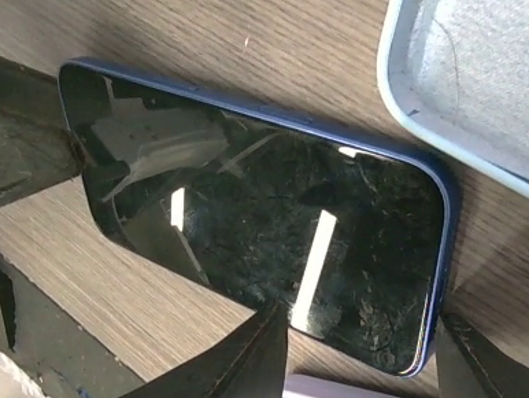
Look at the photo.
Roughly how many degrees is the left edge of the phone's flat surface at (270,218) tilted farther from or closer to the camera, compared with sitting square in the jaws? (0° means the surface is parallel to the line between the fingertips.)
30 degrees farther
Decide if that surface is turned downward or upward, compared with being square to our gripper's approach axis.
up
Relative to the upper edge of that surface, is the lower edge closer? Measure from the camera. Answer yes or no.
no
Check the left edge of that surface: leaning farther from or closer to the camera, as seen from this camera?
farther
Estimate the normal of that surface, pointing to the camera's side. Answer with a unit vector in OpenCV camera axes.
[-0.64, 0.34, -0.69]
